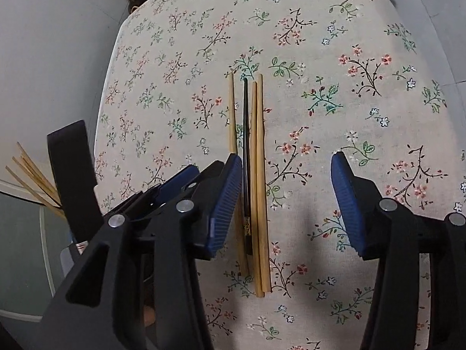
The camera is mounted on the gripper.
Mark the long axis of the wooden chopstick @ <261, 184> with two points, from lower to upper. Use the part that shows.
<266, 292> and <259, 73>
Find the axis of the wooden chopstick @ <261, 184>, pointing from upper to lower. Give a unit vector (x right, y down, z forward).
[-0.01, 0.99, -0.11]
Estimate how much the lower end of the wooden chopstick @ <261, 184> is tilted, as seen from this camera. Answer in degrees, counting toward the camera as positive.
5
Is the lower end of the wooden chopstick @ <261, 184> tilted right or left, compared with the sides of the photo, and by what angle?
right by 2 deg
